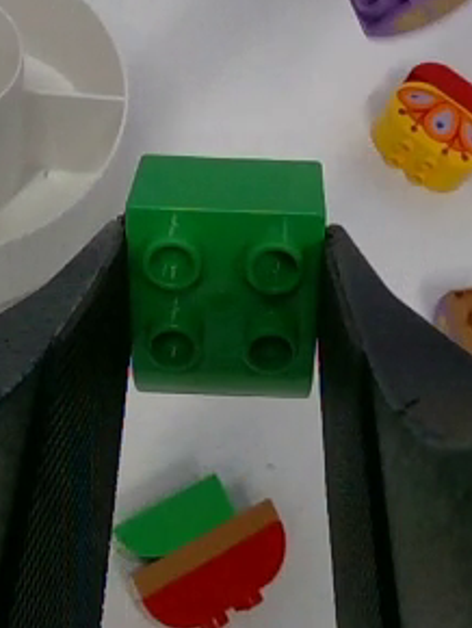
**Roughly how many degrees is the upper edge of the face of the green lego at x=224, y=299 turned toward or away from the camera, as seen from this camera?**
toward by 30°

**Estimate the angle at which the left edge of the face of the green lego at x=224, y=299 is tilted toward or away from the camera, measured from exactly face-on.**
away by 4°

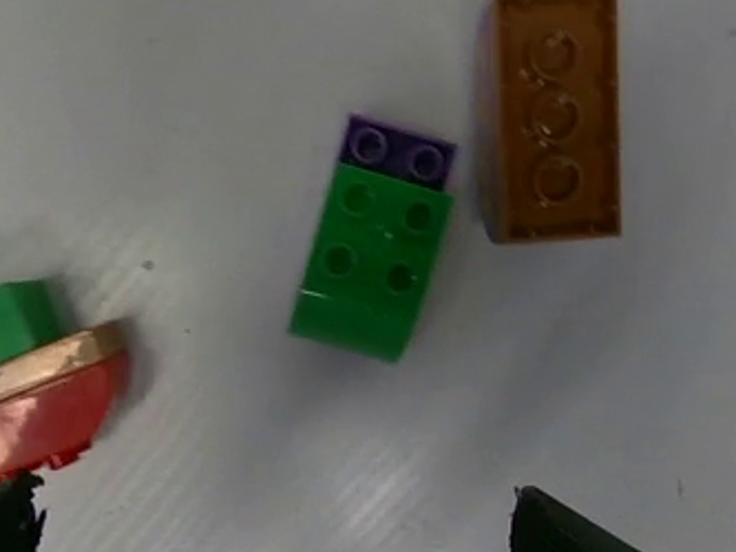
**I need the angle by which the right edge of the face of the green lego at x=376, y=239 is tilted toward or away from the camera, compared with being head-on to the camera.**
away by 5°

